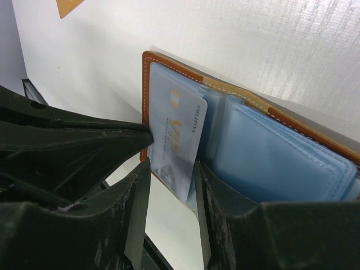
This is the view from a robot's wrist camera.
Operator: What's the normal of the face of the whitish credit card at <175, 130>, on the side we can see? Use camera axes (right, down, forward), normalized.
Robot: (-0.76, 0.25, -0.60)
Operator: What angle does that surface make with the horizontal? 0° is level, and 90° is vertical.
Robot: 3°
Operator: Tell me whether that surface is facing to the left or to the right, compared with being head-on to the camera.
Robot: left
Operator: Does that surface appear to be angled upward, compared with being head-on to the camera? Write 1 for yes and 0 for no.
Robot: 0
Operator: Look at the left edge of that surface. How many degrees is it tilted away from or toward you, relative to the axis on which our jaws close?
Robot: 49° away
